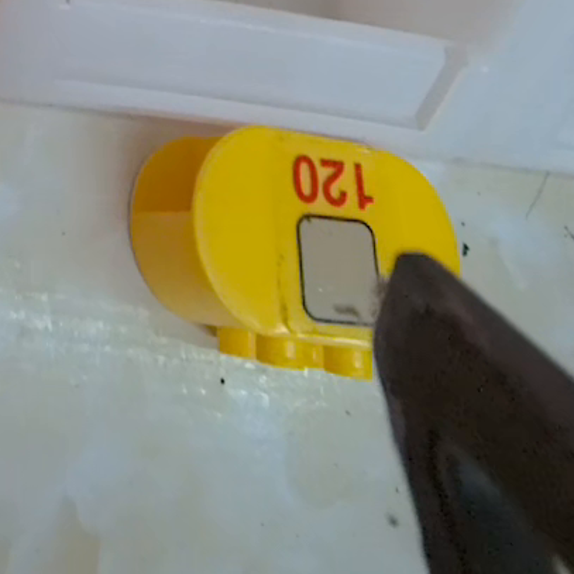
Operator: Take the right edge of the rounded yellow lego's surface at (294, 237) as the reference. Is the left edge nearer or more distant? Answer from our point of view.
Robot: Nearer.
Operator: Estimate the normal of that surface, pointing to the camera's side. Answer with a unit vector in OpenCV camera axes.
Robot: x=0.53, y=0.01, z=-0.85
